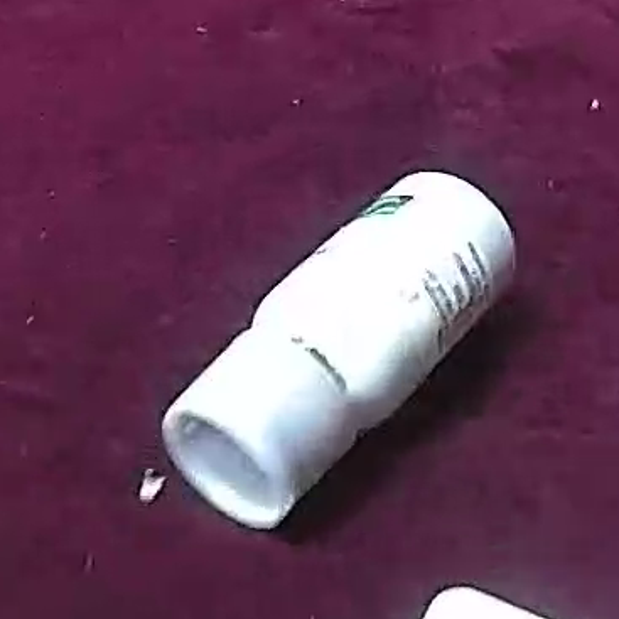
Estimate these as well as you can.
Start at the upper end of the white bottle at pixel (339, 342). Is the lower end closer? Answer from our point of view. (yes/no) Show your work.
Ends: lower (200, 495); upper (484, 196)
Axis, upper to lower (right, down, forward): x=-0.62, y=0.63, z=-0.47
Result: Yes

